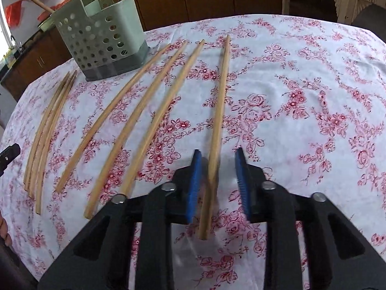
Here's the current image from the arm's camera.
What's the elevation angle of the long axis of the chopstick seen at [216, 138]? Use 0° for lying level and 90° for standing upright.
1 degree
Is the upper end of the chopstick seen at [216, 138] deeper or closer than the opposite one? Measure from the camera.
Deeper
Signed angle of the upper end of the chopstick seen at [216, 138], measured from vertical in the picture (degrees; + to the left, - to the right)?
-7
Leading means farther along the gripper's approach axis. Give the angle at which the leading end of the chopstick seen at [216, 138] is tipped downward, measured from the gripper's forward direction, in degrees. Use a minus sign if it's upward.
-36
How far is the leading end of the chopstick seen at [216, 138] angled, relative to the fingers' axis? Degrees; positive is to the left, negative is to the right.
-7
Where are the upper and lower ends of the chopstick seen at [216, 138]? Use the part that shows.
[228, 35] and [204, 239]
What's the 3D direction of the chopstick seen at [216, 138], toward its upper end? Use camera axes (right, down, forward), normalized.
(0.18, -0.88, 0.45)
